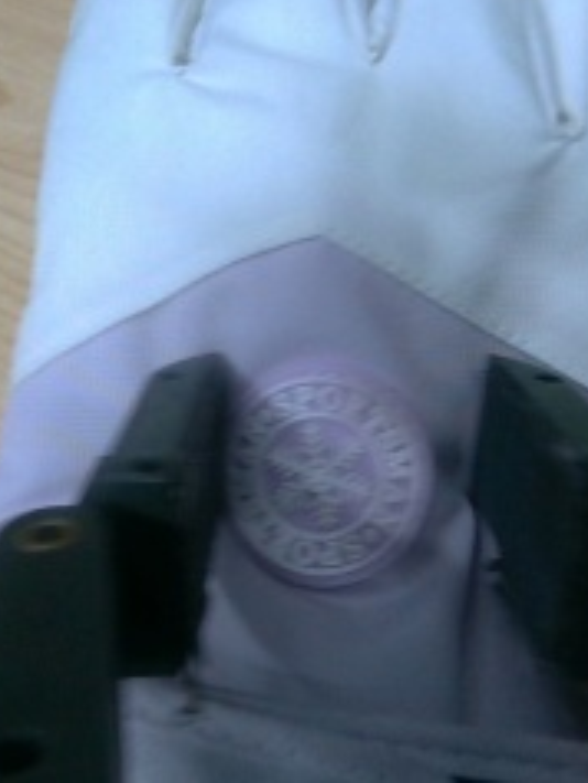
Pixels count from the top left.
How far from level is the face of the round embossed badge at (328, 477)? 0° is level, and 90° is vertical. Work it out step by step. Normal (right, down, forward): x=-0.07, y=-0.15, z=-0.99
Up: x=-0.15, y=-0.32, z=-0.93
Result: 11 deg
